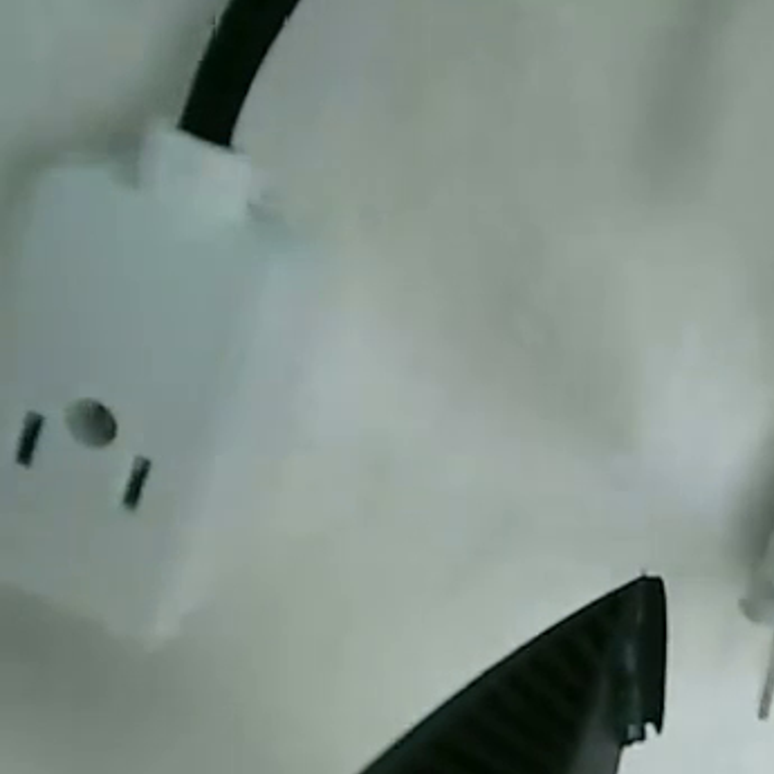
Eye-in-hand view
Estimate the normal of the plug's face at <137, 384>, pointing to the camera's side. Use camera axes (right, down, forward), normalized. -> [-0.24, 0.29, -0.93]
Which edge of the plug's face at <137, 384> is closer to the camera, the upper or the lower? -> Upper.
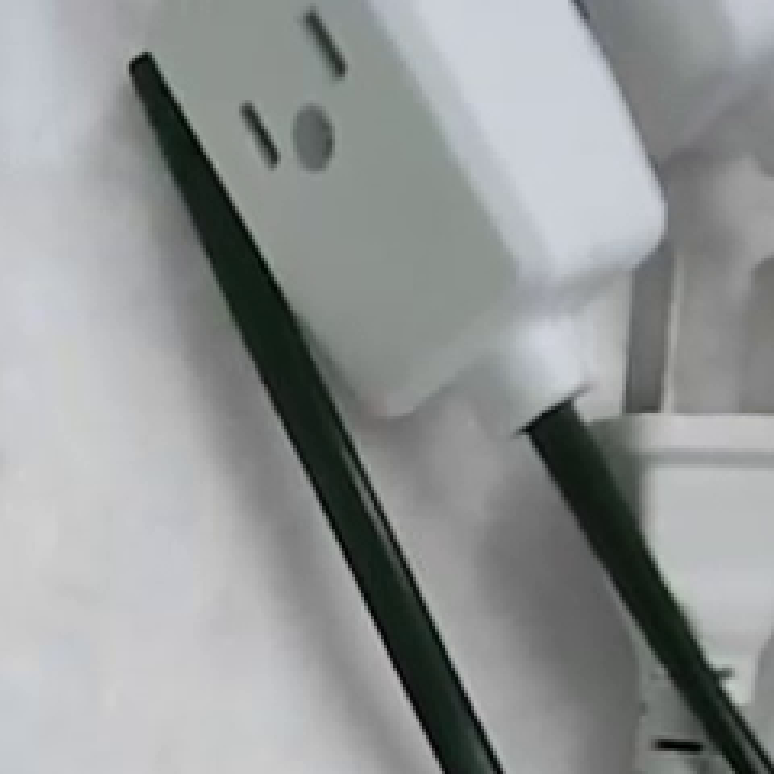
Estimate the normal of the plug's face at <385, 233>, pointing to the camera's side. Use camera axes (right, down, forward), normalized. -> [-0.59, 0.30, -0.75]
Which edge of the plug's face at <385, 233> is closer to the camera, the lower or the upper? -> Upper.
